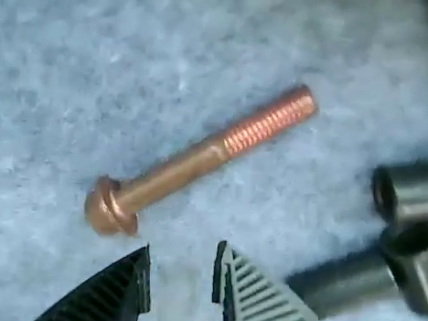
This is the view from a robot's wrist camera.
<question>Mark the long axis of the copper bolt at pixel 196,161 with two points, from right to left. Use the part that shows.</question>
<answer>313,95 and 88,222</answer>
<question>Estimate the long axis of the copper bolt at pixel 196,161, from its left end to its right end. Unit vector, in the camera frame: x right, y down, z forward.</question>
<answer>x=0.86, y=-0.48, z=-0.16</answer>
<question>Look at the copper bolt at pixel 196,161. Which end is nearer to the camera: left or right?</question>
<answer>right</answer>
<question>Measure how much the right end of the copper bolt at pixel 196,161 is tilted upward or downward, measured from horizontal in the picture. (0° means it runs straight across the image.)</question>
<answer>30 degrees up</answer>
